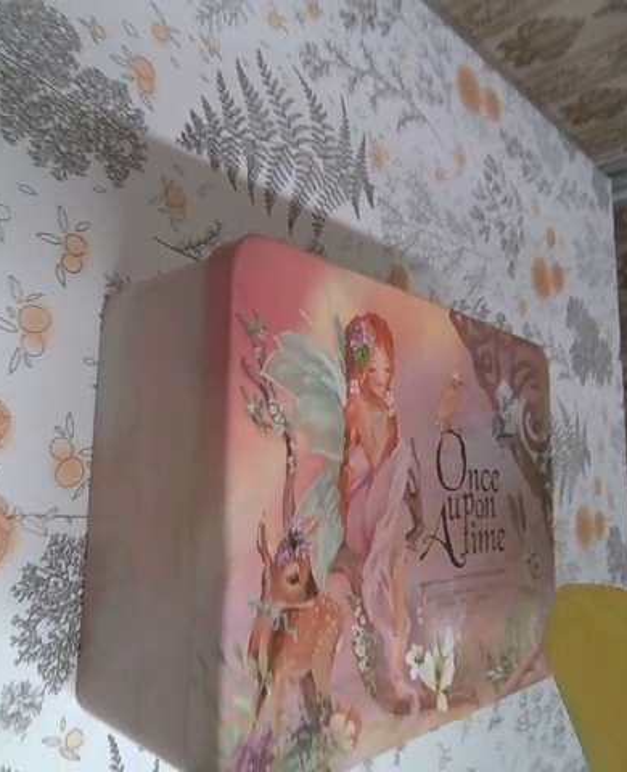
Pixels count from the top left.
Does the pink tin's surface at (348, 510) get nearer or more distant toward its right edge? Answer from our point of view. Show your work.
Normal (right, down, forward): [0.76, -0.08, -0.64]
Result: more distant

